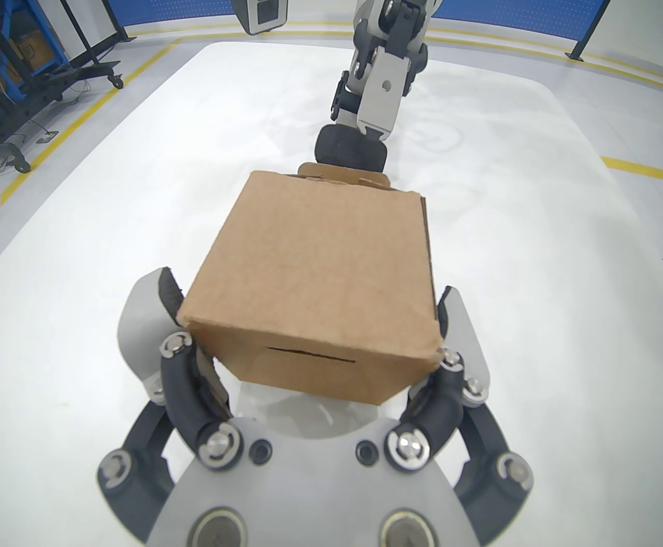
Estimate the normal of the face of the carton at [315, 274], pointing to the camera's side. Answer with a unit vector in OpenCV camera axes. (0.08, -0.55, -0.83)
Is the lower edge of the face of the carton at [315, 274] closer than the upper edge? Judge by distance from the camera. yes
